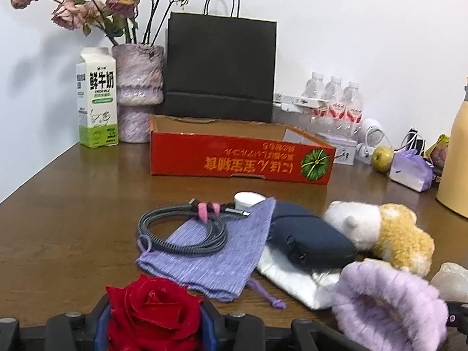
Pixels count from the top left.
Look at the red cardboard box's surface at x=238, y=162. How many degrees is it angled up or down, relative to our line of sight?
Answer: down by 19°
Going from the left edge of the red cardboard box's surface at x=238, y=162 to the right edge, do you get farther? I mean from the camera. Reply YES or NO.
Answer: YES
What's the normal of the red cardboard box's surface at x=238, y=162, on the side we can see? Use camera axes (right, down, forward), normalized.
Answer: x=0.23, y=0.35, z=-0.91
